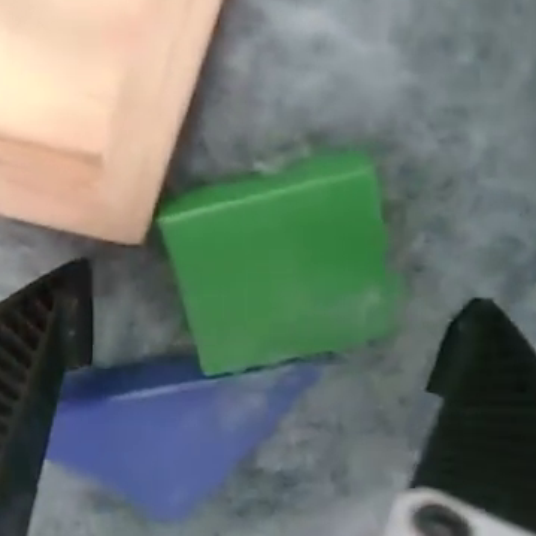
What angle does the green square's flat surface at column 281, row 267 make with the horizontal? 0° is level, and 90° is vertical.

1 deg

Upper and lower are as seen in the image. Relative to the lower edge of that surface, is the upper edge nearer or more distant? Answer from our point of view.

nearer

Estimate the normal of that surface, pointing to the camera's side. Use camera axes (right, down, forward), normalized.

(0.16, 0.54, -0.83)

